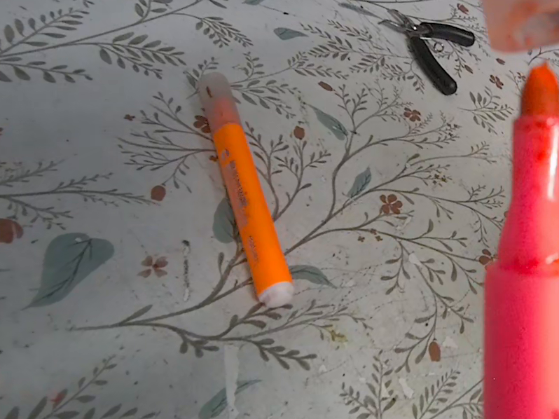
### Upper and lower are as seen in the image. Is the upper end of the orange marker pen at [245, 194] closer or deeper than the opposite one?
Deeper.

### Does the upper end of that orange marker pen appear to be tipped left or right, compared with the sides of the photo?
Left.

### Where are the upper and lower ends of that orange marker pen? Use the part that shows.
[209, 73] and [279, 306]

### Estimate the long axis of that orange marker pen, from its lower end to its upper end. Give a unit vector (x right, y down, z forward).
x=-0.25, y=-0.81, z=0.54

